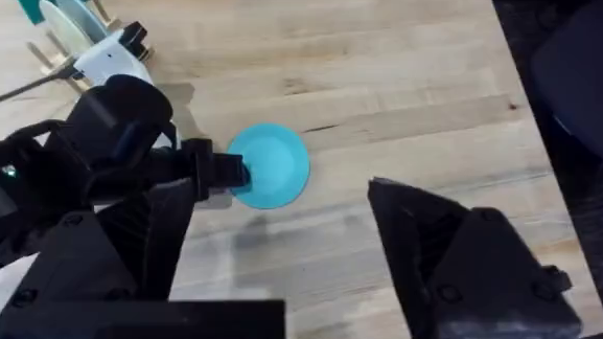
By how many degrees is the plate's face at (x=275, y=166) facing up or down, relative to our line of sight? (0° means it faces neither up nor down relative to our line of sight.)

Up by 13°.

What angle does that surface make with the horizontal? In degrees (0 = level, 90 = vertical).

1°.

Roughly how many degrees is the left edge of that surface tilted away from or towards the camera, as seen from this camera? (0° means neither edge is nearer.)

Towards by 5°.

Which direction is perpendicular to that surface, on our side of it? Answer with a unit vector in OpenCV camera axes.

x=0.15, y=-0.23, z=-0.96

